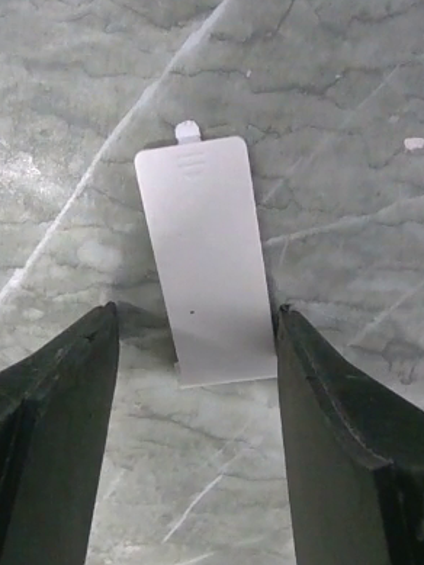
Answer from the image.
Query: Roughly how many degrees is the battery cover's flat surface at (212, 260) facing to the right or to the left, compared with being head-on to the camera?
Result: left by 2 deg
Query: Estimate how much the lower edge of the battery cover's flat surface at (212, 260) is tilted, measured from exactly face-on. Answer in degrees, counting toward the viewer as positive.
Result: -27
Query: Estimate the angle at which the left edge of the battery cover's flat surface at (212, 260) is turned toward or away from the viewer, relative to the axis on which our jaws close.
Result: away by 1 deg
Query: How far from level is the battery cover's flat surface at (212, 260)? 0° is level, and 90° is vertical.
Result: 1 deg
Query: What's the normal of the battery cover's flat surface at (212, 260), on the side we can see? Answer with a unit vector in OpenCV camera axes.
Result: [-0.04, 0.48, -0.88]
